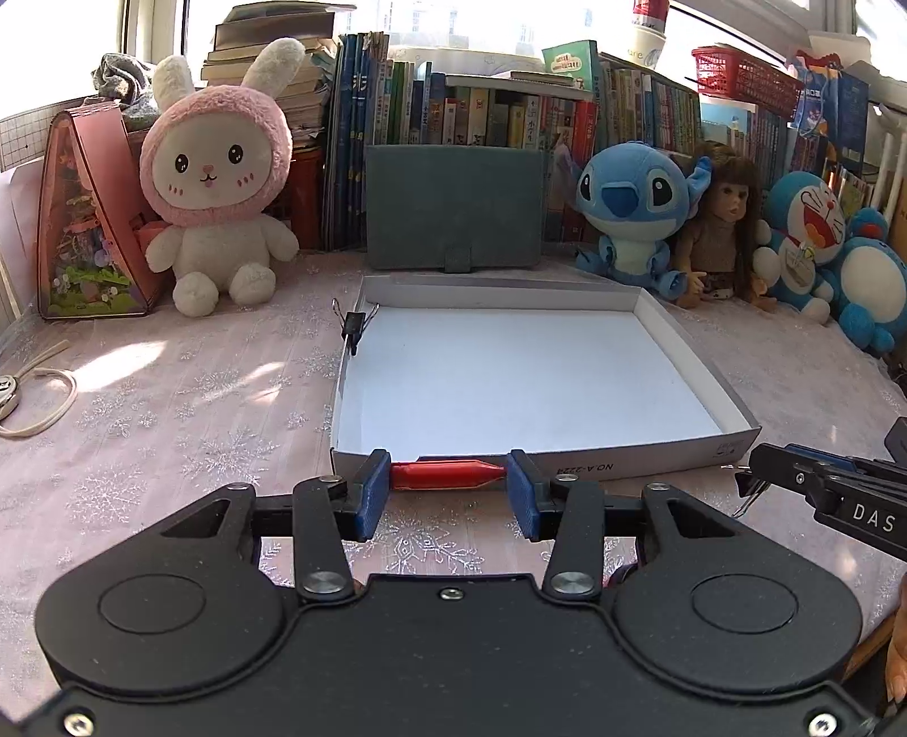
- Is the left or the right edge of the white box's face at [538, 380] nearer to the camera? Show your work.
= Normal (right, down, forward): x=0.08, y=-0.79, z=-0.61
Result: The left edge.
